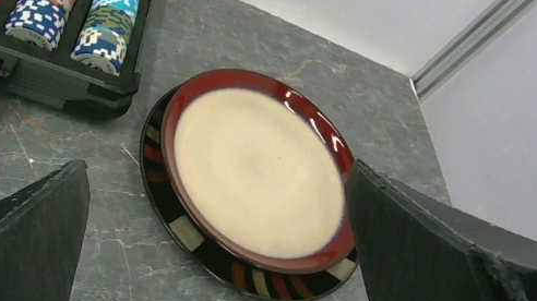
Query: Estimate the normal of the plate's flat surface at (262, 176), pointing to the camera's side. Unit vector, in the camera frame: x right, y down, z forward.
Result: (0.50, -0.51, -0.70)
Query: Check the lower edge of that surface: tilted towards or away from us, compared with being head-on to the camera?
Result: Towards.
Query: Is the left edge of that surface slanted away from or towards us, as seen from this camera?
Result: Towards.
